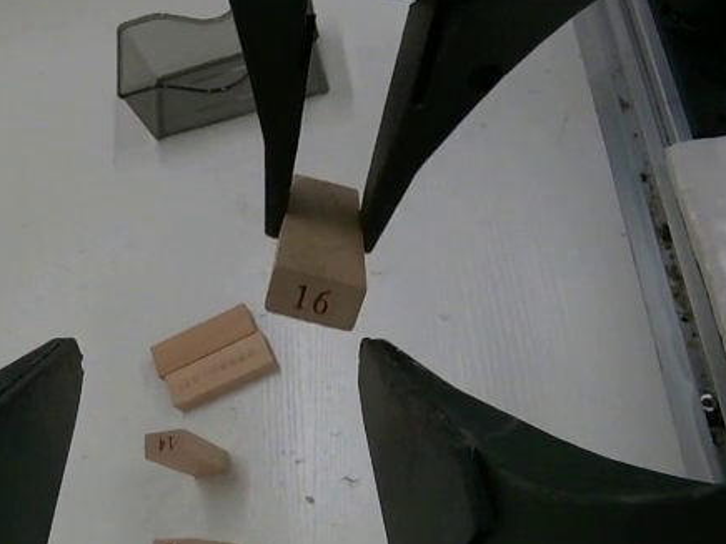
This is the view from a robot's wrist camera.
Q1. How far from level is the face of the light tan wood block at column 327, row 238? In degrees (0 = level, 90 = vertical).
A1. 45 deg.

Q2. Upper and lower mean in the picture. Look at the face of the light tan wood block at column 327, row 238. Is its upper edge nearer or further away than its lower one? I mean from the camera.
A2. Further away.

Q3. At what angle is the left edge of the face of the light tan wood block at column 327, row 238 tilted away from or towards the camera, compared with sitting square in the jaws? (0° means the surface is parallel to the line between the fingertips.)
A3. 12 deg towards.

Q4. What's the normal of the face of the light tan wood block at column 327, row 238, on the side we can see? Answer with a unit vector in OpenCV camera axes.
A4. x=0.28, y=-0.86, z=-0.43

